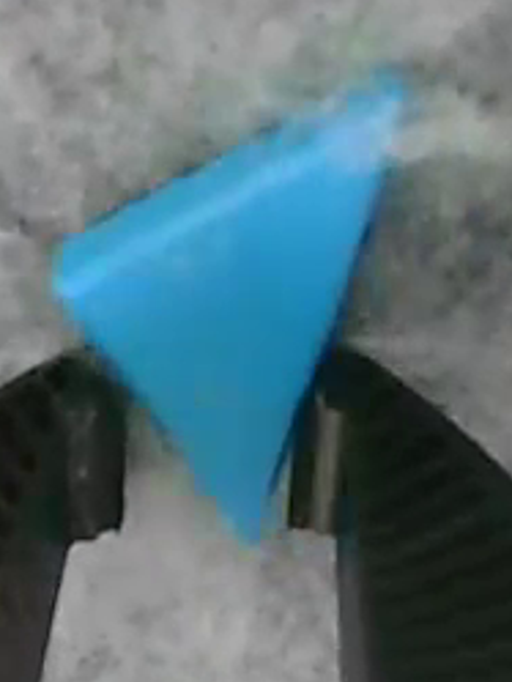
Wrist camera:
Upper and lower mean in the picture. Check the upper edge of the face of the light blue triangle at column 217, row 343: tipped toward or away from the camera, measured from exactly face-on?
Toward.
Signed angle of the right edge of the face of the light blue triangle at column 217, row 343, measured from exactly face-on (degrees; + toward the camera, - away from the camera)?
-2
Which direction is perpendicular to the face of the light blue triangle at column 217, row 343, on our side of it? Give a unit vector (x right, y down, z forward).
x=0.06, y=0.58, z=-0.82
